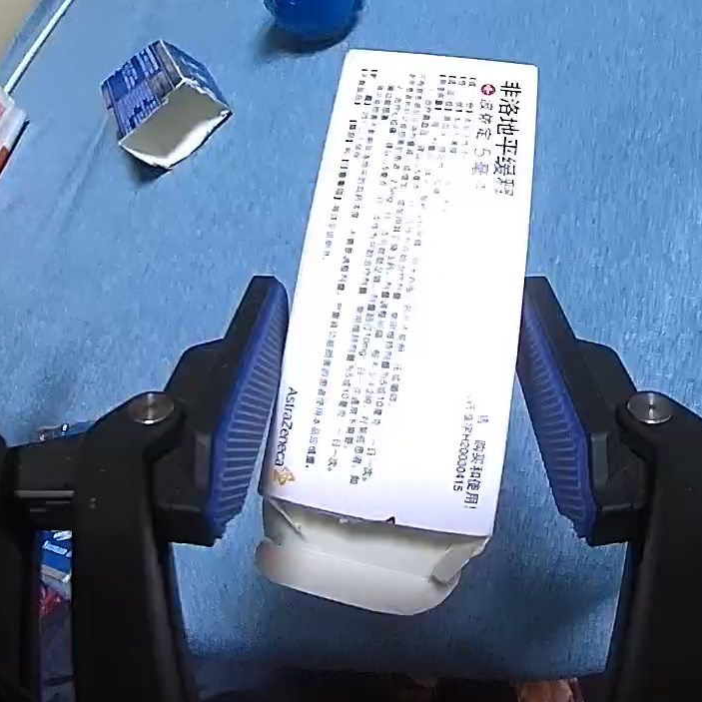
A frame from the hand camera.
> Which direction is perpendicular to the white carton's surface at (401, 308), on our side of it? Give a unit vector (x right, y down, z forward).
(-0.17, -0.13, -0.98)
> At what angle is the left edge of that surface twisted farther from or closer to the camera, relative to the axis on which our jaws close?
farther by 6 degrees
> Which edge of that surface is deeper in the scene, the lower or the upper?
upper
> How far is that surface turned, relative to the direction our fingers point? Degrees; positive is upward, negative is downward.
43
